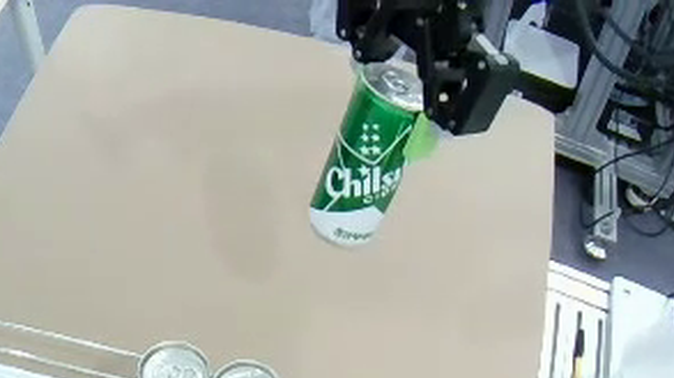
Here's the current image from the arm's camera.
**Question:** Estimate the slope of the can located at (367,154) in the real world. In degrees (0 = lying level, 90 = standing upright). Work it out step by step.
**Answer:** Ends: upper (398,65); lower (335,243)
Axis, lower to upper (right, down, forward): x=0.28, y=-0.78, z=-0.55
Up: x=0.15, y=-0.65, z=-0.75
Result: 74°

